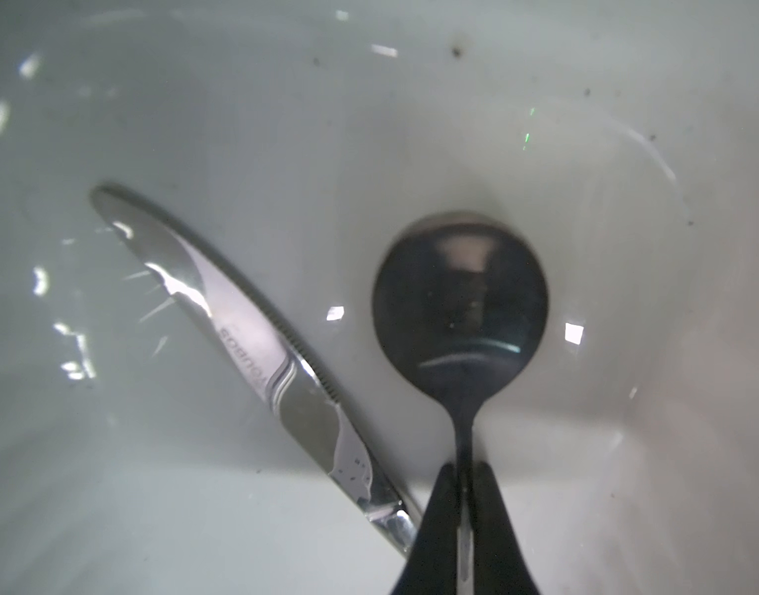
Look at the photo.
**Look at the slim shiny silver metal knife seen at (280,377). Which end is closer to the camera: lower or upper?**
Upper

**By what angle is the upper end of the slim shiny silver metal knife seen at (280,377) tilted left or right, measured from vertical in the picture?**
39 degrees left

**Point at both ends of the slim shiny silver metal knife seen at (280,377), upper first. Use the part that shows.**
(118,178) and (415,541)

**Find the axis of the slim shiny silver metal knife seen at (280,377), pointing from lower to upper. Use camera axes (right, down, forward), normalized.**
(-0.50, -0.82, -0.29)

